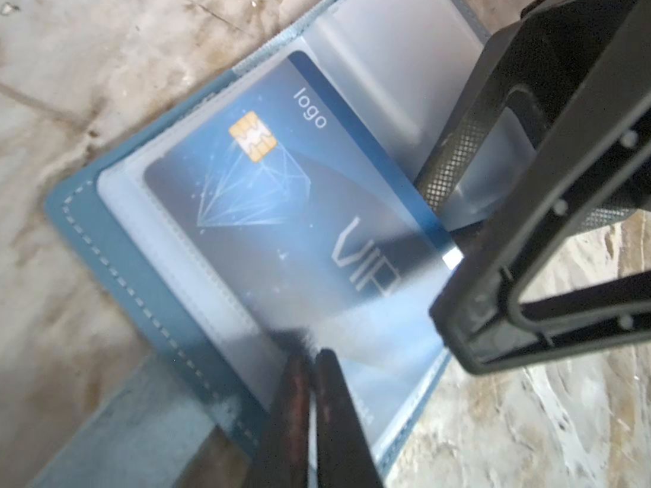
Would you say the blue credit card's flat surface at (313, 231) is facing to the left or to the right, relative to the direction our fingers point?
to the right
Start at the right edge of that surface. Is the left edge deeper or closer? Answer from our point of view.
closer
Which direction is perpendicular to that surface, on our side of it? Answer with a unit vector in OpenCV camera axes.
[0.34, -0.02, -0.94]
